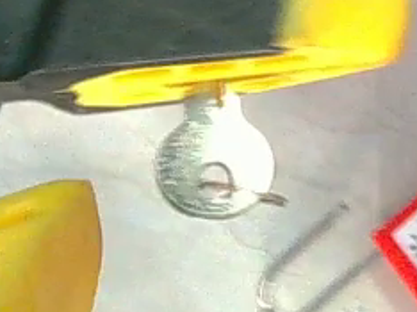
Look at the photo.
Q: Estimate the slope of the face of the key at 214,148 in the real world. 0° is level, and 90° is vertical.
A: 27°
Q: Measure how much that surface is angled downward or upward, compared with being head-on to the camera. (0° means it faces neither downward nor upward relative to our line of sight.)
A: 0°
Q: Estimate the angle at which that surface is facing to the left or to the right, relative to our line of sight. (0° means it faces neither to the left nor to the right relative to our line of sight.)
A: right by 1°
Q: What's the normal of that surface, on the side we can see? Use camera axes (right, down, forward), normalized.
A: x=0.02, y=0.01, z=-1.00
